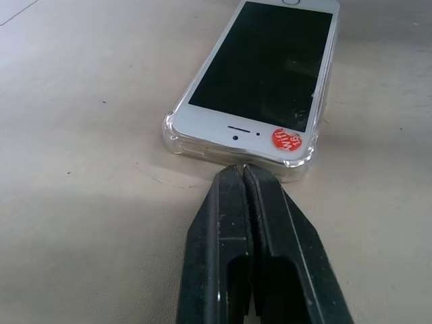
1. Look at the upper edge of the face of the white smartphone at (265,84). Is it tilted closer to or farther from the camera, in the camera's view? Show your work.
Normal (right, down, forward): (-0.03, -0.53, -0.85)
Result: Farther
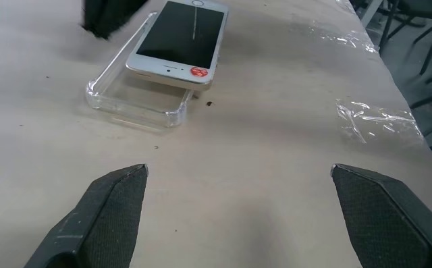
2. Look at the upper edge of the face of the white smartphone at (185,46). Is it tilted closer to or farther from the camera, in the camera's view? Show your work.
Normal (right, down, forward): (0.15, -0.69, -0.71)
Result: Farther
